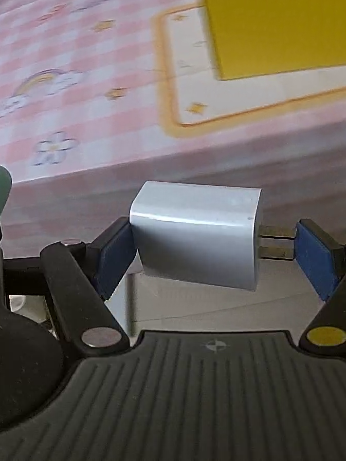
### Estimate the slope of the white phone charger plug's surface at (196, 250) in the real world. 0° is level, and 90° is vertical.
64°.

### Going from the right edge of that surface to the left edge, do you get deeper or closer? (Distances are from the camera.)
Deeper.

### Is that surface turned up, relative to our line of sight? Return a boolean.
False

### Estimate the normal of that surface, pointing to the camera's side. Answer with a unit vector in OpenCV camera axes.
(-0.31, 0.58, -0.75)

